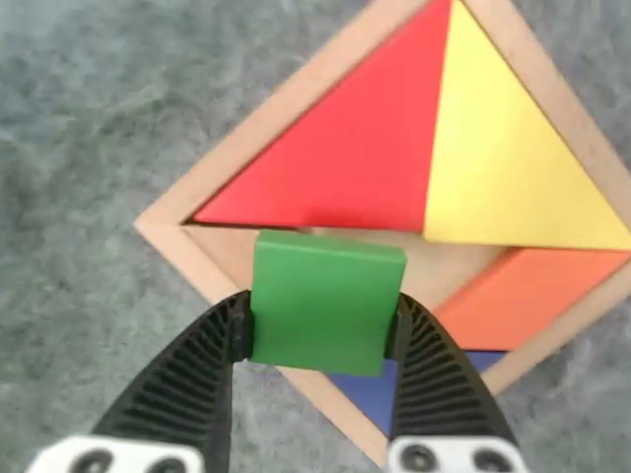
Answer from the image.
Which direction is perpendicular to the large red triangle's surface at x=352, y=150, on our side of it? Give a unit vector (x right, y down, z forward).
x=0.02, y=0.23, z=-0.97
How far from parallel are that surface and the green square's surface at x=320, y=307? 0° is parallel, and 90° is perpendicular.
6°
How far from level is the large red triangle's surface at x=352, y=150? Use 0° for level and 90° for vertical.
0°
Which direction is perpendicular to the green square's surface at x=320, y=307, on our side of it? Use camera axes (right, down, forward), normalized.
x=-0.02, y=0.32, z=-0.95
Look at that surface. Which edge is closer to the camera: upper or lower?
Upper
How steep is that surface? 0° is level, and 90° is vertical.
6°
